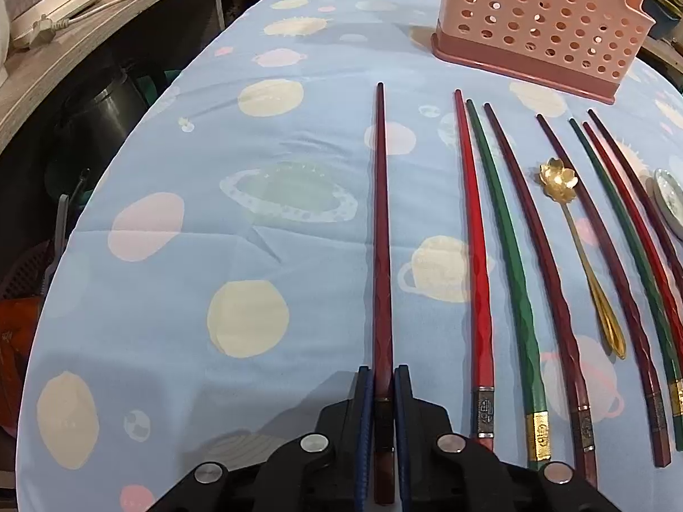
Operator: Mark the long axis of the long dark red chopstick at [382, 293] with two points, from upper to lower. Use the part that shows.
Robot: [379, 82] and [384, 504]
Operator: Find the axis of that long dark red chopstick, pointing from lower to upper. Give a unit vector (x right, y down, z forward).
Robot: (0.05, -0.85, 0.52)
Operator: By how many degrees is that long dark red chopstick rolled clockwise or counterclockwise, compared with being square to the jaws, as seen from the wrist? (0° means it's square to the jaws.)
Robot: CCW by 1 degree
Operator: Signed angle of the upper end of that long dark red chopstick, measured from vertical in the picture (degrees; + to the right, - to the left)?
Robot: -1
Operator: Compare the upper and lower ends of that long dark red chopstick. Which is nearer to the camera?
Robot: lower
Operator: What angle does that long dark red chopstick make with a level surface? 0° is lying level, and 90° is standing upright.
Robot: 1 degree
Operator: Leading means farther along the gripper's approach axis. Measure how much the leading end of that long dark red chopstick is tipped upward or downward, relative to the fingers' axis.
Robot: up by 48 degrees
